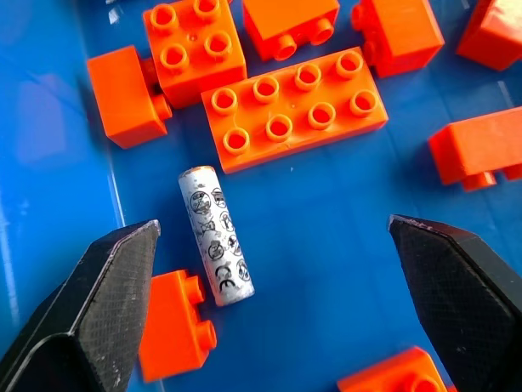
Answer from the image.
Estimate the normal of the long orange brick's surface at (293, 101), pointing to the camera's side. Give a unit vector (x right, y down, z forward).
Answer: [0.01, -0.14, -0.99]
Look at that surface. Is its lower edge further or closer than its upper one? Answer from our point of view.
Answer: closer
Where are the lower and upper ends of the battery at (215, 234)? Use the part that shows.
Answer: (236, 302) and (194, 167)
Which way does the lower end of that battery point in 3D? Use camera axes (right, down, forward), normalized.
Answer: [0.32, 0.93, -0.19]
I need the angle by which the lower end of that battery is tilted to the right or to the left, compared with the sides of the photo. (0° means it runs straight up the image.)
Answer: to the right by 17°
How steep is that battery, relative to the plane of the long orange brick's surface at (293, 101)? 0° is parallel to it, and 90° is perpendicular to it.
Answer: 4°
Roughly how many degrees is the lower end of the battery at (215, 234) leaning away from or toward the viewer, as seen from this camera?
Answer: toward the viewer by 7°
